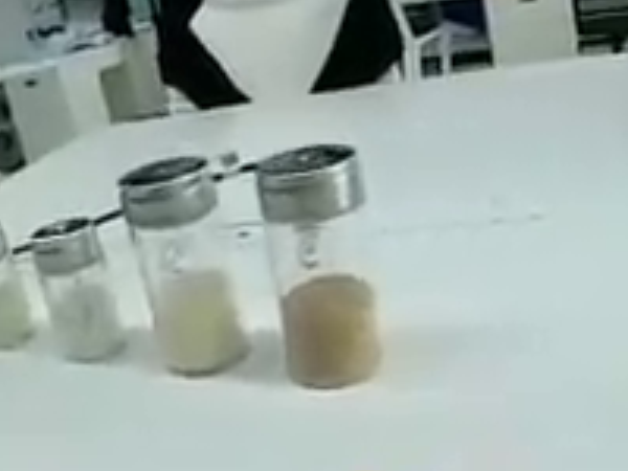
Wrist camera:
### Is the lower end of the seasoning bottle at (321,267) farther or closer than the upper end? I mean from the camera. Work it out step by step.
Ends: lower (338,388); upper (300,147)
Axis, upper to lower (right, down, forward): [0.17, 0.91, 0.37]
Result: Farther

